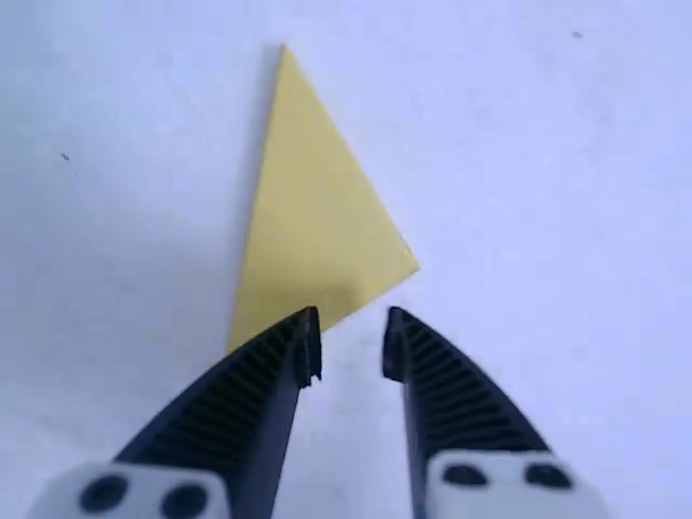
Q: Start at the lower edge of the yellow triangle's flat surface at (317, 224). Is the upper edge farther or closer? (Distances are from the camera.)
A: closer
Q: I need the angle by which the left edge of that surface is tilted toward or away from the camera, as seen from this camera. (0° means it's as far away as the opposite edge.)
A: 5° toward the camera
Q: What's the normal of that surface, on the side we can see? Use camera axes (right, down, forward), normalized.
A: (0.15, 0.29, -0.95)
